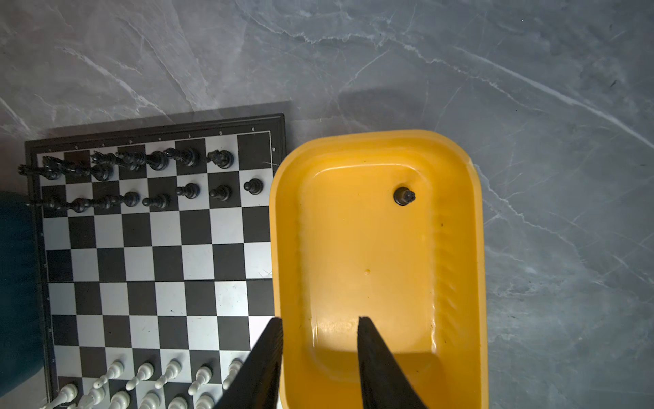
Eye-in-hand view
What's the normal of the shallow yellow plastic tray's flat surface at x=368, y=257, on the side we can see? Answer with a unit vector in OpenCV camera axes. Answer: x=-0.08, y=0.06, z=-0.99
